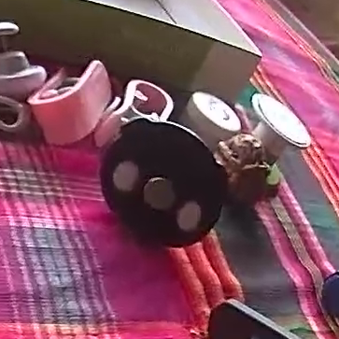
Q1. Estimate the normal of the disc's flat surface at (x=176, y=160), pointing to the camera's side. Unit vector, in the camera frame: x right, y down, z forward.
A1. x=0.17, y=-0.02, z=-0.99

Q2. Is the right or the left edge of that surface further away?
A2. right

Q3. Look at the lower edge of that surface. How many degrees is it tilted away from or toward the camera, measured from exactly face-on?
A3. toward by 2°

